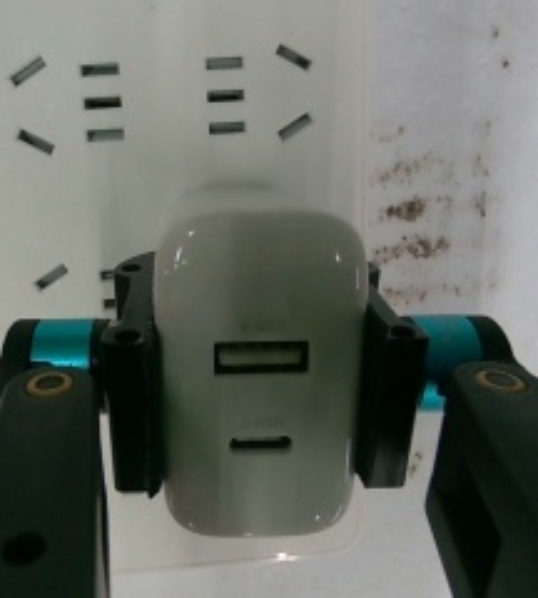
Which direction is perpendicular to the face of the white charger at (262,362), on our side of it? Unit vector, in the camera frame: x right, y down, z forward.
x=0.16, y=0.21, z=-0.96

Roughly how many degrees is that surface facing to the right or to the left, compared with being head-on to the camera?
To the right by 9°.

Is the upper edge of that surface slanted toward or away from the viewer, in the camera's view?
Toward the viewer.

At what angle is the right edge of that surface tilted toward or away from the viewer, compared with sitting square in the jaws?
Away from the viewer by 1°.

